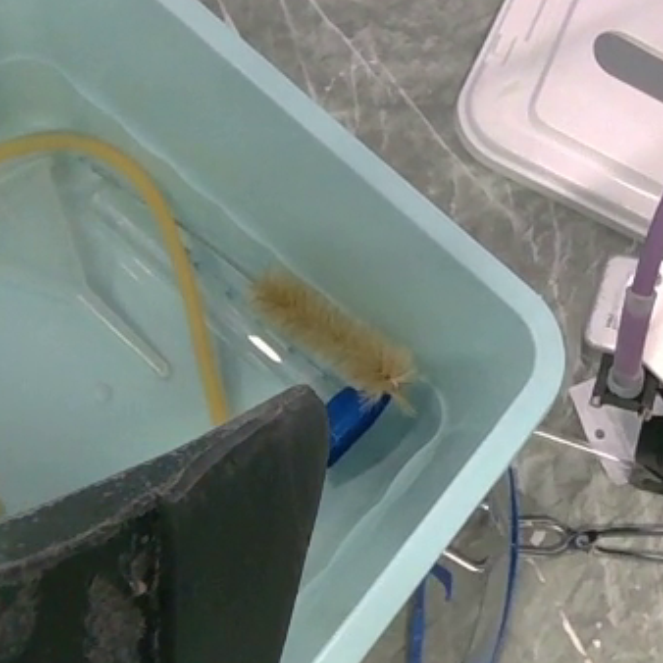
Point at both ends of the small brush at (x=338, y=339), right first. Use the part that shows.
(x=416, y=395) and (x=256, y=280)
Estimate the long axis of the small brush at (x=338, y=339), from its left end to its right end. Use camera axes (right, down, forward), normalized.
[0.73, 0.54, -0.42]
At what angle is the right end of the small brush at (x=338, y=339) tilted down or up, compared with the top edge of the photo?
36 degrees down
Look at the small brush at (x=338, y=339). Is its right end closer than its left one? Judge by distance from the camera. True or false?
True
